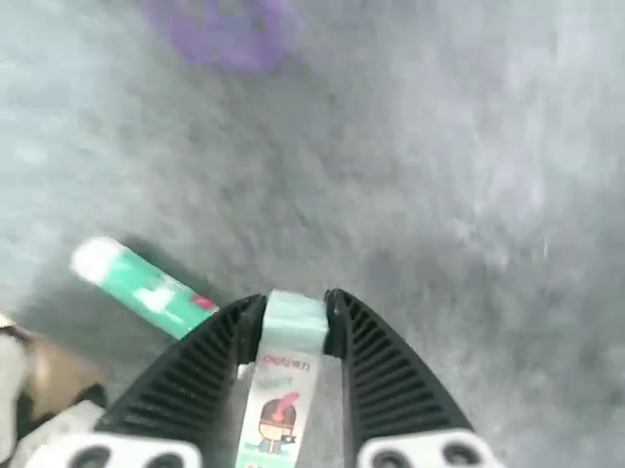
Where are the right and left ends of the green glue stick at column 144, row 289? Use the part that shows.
column 205, row 328 and column 78, row 247
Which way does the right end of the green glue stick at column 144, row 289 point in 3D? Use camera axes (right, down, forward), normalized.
x=0.85, y=0.49, z=-0.19
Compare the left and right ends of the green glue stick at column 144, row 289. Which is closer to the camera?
right
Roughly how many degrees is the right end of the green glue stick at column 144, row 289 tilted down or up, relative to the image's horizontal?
down by 33°
